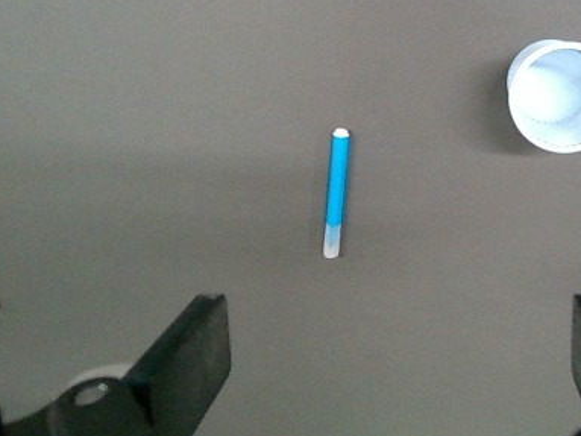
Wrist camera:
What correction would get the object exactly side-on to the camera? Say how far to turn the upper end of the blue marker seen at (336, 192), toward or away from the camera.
Turn it 22° away from the camera
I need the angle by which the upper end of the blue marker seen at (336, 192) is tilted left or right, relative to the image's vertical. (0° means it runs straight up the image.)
5° right
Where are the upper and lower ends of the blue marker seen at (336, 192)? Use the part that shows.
(341, 128) and (331, 257)
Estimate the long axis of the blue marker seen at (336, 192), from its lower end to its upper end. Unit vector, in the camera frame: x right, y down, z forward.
[0.04, -0.91, -0.41]
